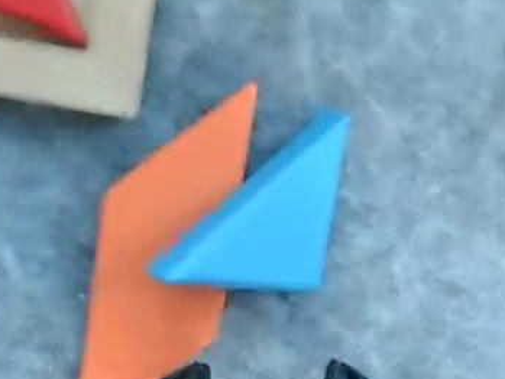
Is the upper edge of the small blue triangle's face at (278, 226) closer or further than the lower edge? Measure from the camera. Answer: Closer.
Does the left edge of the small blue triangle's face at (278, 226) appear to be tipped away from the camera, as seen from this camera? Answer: No.
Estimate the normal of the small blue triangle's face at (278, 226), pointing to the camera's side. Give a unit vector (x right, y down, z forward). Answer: [0.56, 0.10, -0.82]
